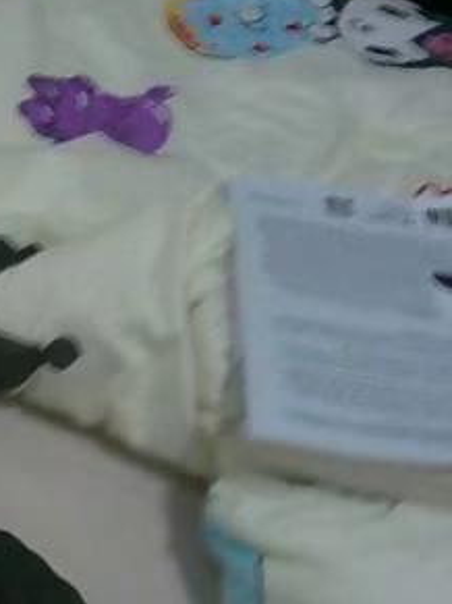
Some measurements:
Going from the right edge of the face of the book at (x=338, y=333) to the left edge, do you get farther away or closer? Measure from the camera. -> Closer.
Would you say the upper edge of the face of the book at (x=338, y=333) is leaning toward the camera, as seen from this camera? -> No.
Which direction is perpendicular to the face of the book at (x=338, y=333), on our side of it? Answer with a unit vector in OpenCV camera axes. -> [0.32, -0.74, -0.59]
